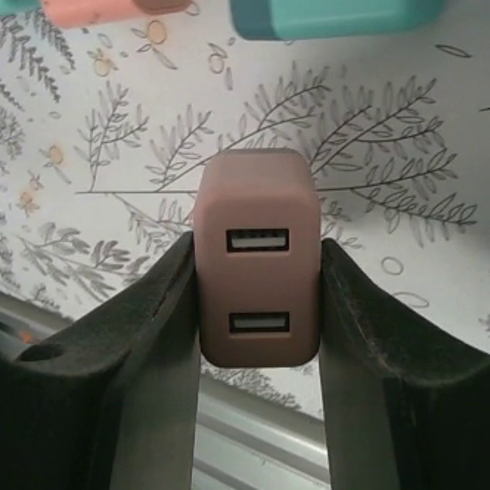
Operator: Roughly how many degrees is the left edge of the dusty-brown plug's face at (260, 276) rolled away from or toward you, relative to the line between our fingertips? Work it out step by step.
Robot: Normal (right, down, forward): [-0.03, 0.32, -0.95]
Line between the fingertips: [1.00, 0.01, -0.04]
Result: 1 deg toward
